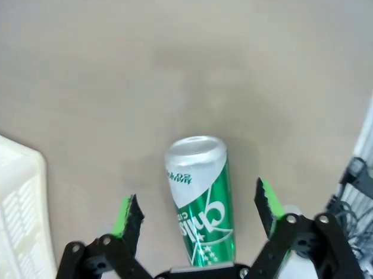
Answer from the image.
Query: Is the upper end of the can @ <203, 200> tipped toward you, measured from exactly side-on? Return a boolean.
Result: True
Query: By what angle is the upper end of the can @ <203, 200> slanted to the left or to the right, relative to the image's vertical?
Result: Left by 9°.
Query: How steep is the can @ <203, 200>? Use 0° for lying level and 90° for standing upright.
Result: 3°.
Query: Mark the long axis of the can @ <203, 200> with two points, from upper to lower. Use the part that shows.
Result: <193, 136> and <212, 264>
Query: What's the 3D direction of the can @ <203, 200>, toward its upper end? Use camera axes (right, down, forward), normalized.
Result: (-0.16, -0.96, -0.22)
